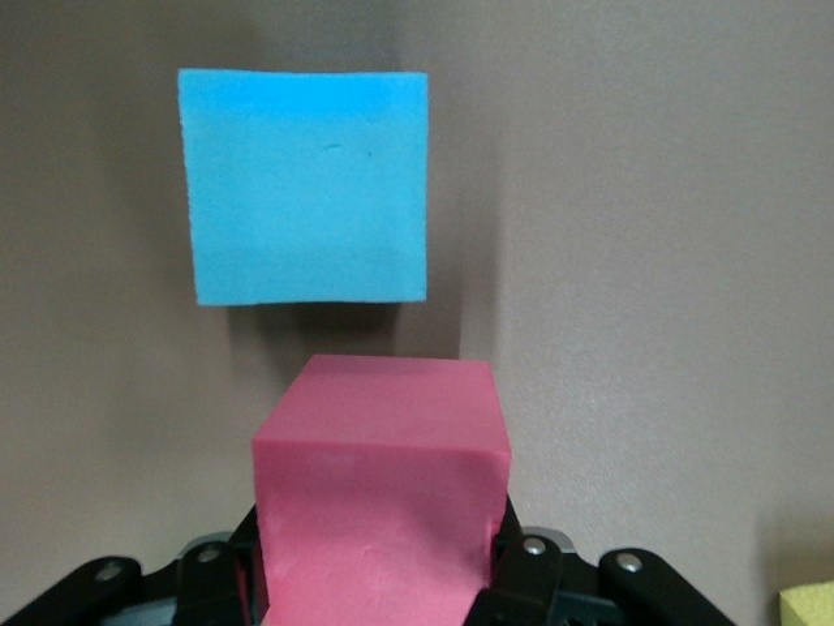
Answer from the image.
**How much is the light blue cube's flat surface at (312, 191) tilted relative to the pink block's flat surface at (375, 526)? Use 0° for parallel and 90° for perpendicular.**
8 deg

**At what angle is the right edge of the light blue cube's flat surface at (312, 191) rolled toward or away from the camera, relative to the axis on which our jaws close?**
Away by 3 deg

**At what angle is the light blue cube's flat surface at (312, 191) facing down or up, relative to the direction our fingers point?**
Down by 1 deg

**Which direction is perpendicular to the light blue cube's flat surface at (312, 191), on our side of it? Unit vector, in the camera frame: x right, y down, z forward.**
x=0.05, y=0.13, z=-0.99

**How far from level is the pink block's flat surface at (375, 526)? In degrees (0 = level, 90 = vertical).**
3 deg

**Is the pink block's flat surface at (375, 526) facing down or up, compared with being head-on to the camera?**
Down

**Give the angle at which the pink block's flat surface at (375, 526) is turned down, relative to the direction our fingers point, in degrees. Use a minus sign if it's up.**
7

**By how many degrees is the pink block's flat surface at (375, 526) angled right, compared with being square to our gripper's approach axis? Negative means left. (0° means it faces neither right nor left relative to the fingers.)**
-2

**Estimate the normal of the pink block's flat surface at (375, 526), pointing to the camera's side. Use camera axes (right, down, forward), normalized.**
x=-0.02, y=0.23, z=-0.97

